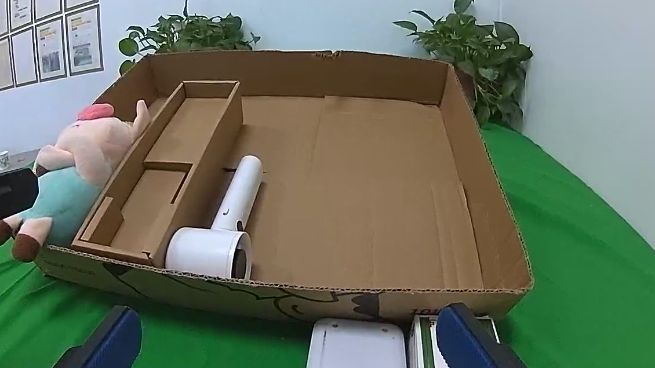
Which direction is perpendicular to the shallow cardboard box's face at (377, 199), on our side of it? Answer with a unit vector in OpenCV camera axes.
(0.02, -0.72, -0.69)
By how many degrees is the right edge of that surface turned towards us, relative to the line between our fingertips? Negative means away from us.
4
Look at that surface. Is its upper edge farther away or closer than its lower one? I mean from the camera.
Farther away.
